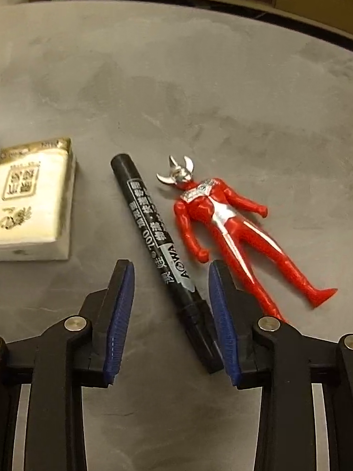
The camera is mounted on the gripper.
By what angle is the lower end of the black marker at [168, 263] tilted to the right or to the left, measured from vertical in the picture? 26 degrees to the right
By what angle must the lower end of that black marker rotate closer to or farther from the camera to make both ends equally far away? turn it 23 degrees farther from the camera
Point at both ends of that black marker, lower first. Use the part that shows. [222, 369] and [117, 154]
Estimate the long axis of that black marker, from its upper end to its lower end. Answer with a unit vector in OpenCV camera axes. (0.42, 0.82, -0.40)
